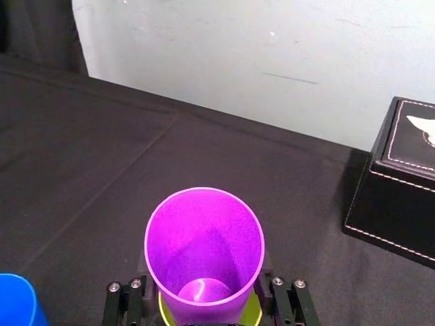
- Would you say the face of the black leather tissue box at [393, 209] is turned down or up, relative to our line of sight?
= down
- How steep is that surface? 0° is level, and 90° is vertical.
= 89 degrees
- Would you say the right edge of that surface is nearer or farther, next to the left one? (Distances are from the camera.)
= nearer
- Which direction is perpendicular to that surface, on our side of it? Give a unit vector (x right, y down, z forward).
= [-0.48, 0.58, -0.66]
